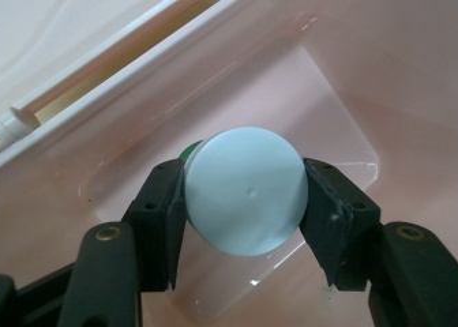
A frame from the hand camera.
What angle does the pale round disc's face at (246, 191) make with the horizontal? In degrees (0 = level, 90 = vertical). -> 5 deg.
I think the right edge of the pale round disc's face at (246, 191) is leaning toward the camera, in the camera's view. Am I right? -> No.
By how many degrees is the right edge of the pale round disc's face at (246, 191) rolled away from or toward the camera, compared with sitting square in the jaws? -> Away from the camera by 6 deg.
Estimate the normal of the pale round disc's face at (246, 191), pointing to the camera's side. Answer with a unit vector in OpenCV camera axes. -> x=0.15, y=-0.02, z=-0.99
